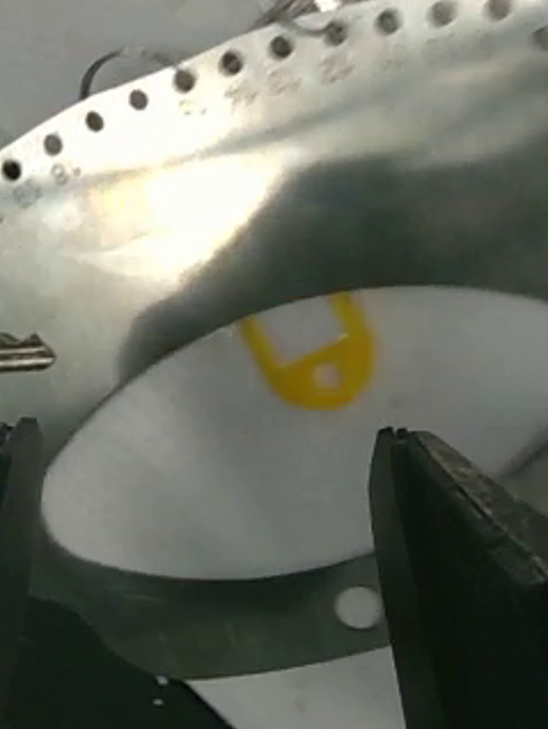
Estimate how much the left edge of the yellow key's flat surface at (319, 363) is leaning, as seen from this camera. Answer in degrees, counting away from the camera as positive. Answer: 7
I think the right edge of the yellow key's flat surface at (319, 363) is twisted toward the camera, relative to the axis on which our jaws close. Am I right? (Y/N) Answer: Y
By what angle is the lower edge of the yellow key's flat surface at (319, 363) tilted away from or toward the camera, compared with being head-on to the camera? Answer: 7 degrees away from the camera.
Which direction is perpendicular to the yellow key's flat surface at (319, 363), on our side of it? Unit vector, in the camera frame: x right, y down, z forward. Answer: [-0.17, 0.13, -0.98]
